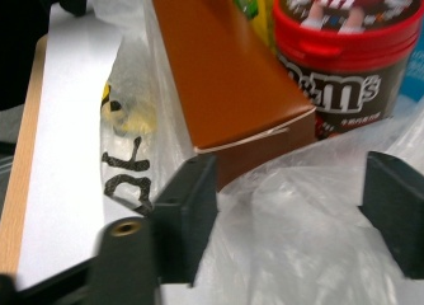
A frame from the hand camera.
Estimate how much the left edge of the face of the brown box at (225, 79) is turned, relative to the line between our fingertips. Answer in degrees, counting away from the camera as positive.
6

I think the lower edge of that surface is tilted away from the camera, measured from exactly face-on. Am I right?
Nope.

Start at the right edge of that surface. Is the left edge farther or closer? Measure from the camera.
Farther.

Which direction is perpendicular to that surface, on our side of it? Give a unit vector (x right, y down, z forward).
x=-0.24, y=-0.61, z=-0.76

